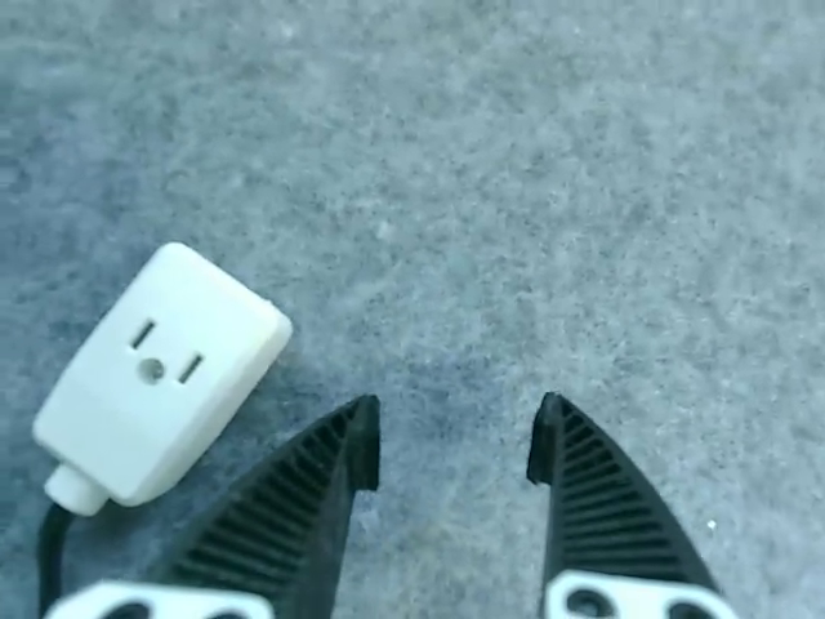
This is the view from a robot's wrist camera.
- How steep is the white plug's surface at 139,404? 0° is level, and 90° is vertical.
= 8°
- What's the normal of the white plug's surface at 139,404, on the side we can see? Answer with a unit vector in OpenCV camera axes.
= x=-0.02, y=-0.10, z=-1.00
